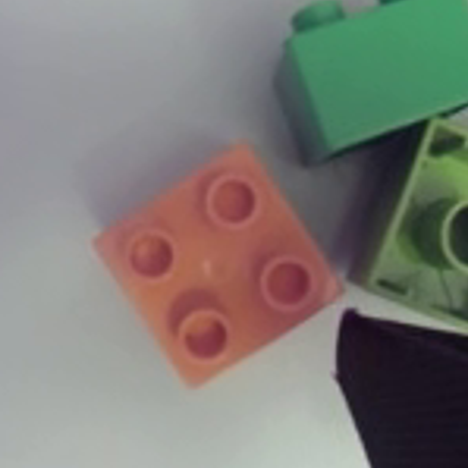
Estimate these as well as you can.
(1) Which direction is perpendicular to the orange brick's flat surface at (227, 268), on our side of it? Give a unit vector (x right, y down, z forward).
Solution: [0.01, 0.01, -1.00]
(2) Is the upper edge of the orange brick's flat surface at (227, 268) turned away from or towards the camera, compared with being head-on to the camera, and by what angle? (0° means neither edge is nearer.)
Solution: 3° towards
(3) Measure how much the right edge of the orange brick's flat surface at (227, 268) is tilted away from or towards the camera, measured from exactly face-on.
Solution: 0°
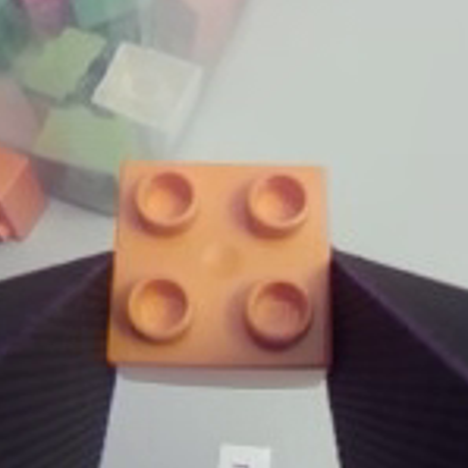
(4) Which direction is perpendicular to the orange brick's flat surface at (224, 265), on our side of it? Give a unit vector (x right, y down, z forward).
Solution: [-0.04, -0.17, -0.98]
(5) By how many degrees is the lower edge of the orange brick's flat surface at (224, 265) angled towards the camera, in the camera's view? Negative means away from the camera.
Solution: 7
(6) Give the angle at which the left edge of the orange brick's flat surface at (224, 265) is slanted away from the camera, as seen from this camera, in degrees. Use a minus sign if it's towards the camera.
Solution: 3
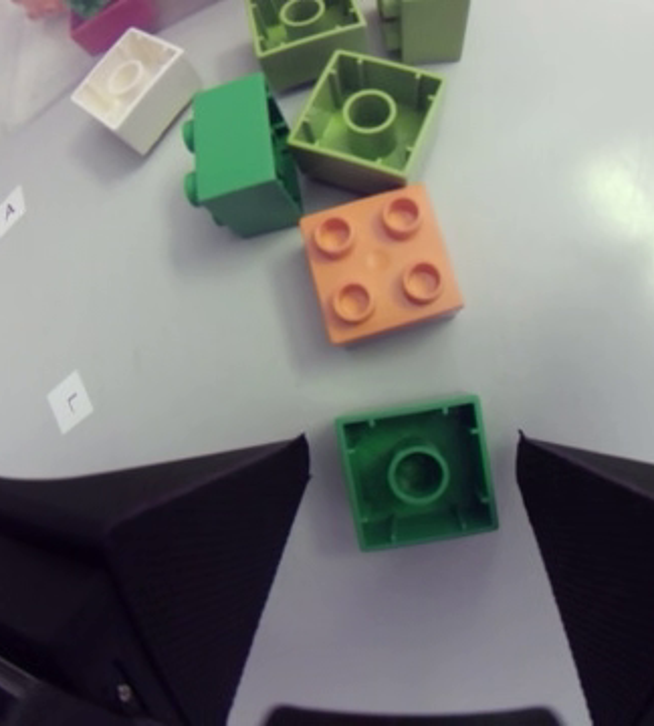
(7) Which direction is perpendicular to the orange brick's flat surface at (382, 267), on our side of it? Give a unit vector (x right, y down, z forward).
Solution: [-0.17, -0.02, -0.99]
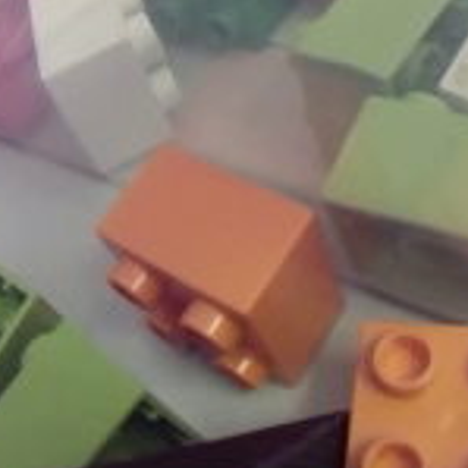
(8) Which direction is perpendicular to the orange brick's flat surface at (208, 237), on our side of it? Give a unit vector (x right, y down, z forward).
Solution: [-0.29, -0.48, -0.83]
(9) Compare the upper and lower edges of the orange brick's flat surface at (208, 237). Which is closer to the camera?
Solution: lower
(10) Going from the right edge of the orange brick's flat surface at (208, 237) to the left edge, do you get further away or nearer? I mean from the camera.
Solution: further away
